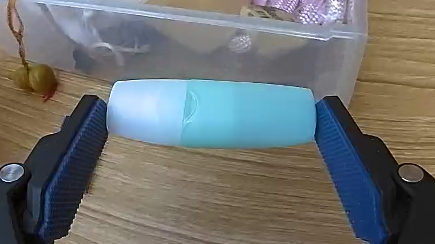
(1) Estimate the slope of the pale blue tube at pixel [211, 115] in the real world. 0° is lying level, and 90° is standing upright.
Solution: 9°
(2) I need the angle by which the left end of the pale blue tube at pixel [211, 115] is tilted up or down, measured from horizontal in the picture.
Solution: 3° up
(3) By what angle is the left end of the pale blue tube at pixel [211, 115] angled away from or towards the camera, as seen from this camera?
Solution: 1° away from the camera
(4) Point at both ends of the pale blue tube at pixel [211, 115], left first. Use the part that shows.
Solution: [107, 107] and [315, 117]
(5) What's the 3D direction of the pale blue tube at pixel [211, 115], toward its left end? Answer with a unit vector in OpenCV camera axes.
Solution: x=-1.00, y=-0.05, z=0.00
